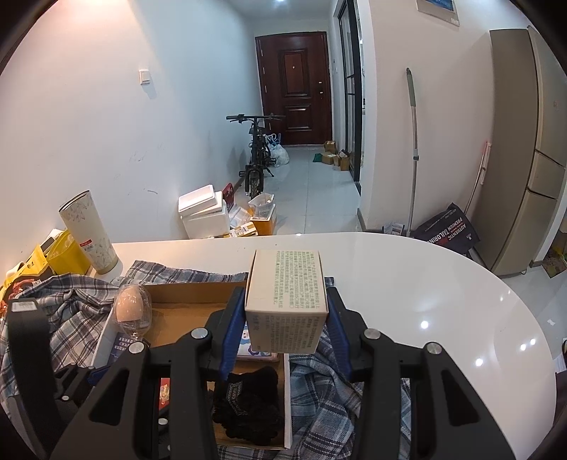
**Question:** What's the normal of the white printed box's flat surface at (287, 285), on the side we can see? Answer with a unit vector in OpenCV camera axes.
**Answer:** [0.02, -0.83, -0.56]

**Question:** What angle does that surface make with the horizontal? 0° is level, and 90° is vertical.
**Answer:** 5°.

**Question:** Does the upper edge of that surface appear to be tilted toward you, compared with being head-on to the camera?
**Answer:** Nope.

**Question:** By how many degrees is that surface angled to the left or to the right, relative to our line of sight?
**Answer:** 2° to the right.

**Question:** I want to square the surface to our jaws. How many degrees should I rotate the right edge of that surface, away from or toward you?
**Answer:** Turn it 1° toward me.

